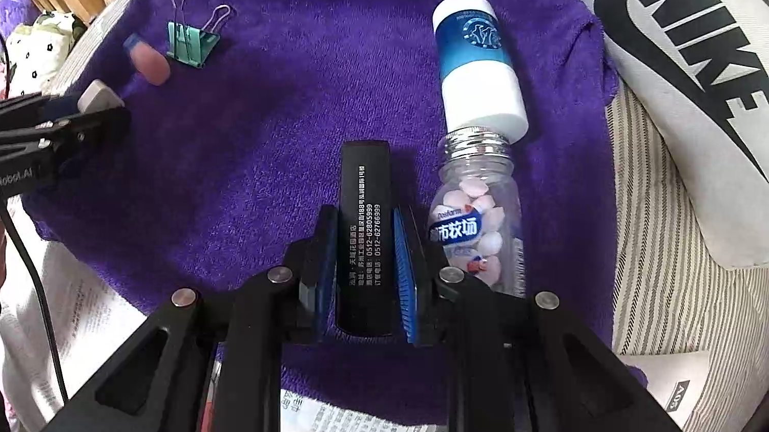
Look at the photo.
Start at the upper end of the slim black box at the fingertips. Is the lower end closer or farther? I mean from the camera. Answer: Closer
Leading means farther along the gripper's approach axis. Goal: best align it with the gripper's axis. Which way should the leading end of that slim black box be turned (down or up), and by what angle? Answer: Turn it 46° down
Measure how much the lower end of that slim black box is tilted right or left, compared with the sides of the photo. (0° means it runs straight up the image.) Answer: 1° left
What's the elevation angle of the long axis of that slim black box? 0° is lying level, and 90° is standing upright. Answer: 1°
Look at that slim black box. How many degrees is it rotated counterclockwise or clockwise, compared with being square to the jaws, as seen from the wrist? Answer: 1° clockwise
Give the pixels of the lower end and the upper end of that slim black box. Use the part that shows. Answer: (x=363, y=336) and (x=365, y=140)
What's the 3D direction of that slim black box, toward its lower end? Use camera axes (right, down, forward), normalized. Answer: x=0.01, y=0.97, z=-0.25
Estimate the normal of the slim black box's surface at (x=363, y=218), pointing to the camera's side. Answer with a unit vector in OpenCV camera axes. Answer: x=0.05, y=-0.27, z=-0.96
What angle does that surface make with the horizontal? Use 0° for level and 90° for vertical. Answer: 6°
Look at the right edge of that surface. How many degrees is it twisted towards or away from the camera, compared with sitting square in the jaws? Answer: 0°
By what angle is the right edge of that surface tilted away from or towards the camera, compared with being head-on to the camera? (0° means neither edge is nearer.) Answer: 0°
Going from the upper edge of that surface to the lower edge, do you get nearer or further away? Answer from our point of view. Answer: Nearer
